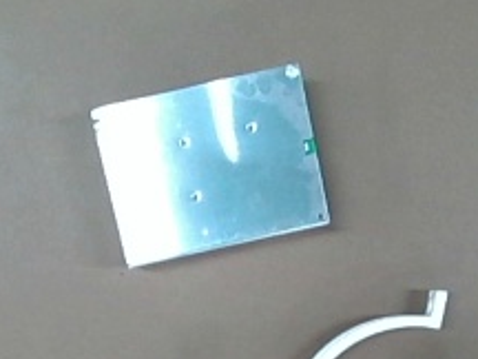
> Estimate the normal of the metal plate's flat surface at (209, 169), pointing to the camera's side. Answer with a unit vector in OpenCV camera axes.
x=0.04, y=-0.04, z=-1.00
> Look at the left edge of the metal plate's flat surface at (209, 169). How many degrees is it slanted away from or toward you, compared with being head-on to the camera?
0 degrees
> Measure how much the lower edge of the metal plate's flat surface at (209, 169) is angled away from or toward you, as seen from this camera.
3 degrees toward
